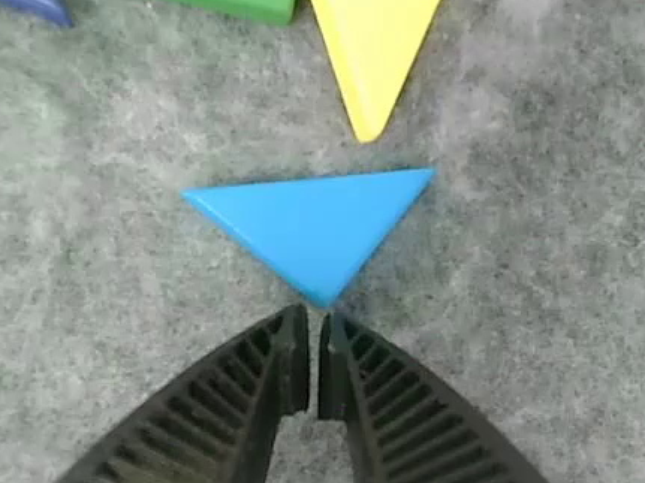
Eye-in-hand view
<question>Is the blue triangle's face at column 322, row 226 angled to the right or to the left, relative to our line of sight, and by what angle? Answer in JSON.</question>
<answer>{"direction": "right", "degrees": 8}</answer>
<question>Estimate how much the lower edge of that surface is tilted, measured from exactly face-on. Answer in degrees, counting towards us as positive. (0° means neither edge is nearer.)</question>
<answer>1</answer>
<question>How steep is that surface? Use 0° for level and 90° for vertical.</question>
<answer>1 degree</answer>
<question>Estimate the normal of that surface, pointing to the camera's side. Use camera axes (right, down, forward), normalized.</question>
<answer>[0.13, 0.00, -0.99]</answer>
